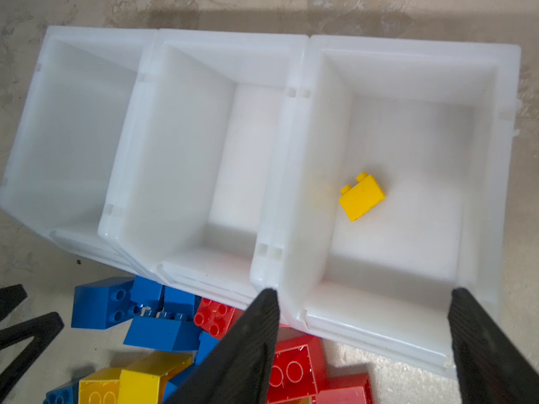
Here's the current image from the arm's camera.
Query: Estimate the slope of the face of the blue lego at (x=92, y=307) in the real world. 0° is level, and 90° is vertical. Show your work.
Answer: Normal (right, down, forward): (-0.51, 0.02, -0.86)
Up: (-0.53, 0.00, -0.85)
Result: 1 degree
